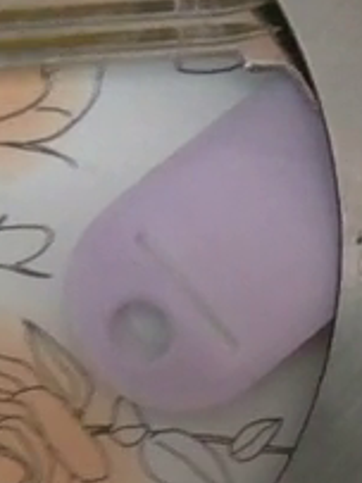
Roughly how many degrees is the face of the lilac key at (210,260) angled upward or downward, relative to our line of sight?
7° upward

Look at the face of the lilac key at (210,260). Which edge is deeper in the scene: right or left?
The right edge

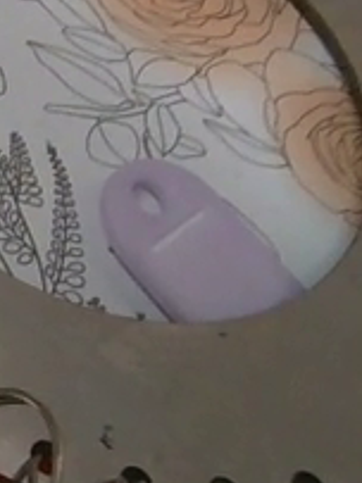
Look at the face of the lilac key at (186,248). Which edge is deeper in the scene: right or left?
The right edge

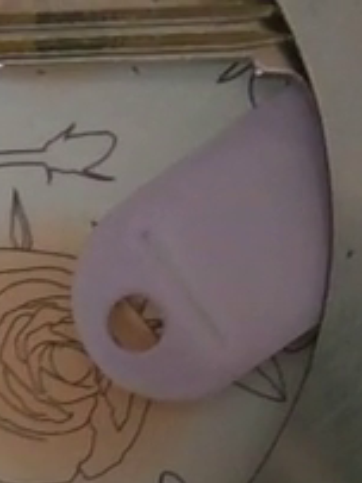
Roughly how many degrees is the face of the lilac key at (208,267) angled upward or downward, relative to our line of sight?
5° upward

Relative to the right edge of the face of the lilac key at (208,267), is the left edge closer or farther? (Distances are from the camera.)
Closer

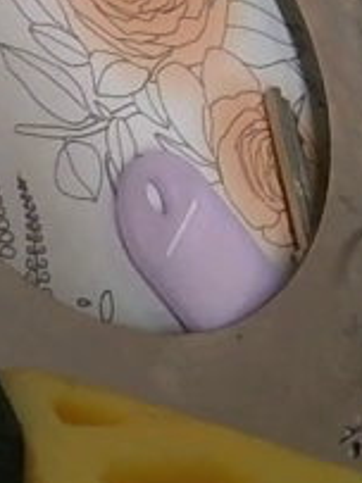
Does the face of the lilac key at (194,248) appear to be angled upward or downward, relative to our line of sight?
Upward

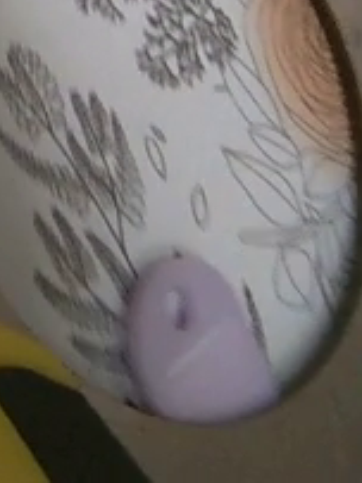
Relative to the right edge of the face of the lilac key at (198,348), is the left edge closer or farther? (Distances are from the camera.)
Closer

